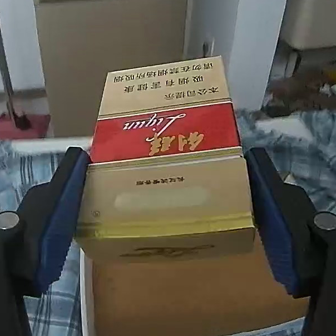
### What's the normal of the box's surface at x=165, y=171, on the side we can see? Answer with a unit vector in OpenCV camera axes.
[-0.17, -0.56, -0.81]

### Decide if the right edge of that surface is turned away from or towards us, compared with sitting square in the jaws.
Towards us.

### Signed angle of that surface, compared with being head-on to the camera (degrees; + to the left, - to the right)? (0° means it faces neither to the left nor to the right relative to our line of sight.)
12

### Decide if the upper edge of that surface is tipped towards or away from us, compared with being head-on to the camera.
Away from us.

